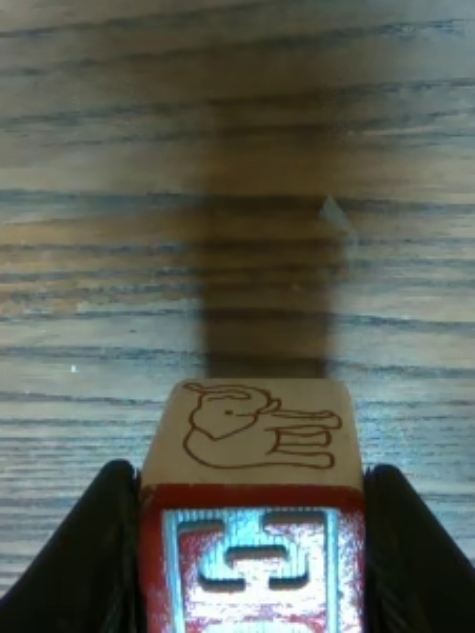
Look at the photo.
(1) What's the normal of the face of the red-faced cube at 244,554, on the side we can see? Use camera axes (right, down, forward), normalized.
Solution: x=-0.03, y=0.25, z=-0.97
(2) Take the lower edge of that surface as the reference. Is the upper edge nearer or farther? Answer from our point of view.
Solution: Nearer.
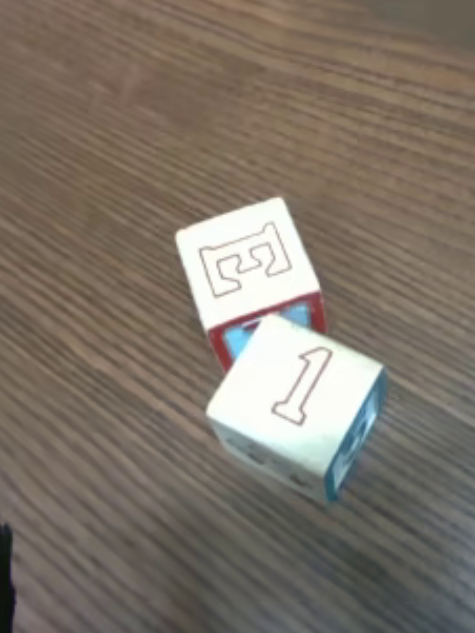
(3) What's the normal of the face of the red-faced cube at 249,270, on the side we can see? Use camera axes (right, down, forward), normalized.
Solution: x=-0.17, y=-0.46, z=-0.87
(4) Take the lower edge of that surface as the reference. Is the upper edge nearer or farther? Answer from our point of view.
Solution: Farther.
